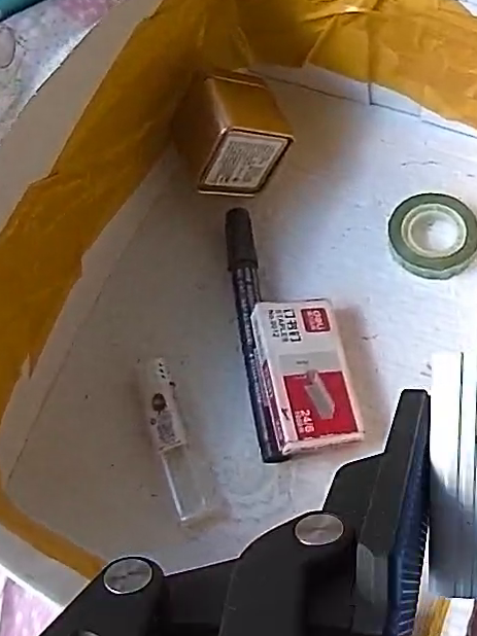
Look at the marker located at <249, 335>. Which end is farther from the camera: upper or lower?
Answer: The upper end
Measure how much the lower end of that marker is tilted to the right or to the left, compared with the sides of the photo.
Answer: To the right by 7 deg
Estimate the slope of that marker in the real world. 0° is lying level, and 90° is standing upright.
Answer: 1 deg
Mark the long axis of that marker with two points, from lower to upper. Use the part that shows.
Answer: <269, 463> and <237, 206>
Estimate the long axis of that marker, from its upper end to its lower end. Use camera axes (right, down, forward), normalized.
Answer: [0.09, 0.90, -0.43]
